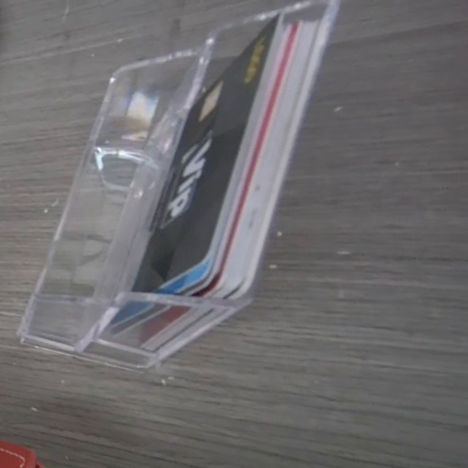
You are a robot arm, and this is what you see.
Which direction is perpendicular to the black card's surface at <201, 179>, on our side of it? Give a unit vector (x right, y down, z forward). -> x=-0.75, y=-0.46, z=-0.47
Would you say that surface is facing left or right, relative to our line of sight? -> Left
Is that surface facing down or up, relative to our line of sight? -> Up
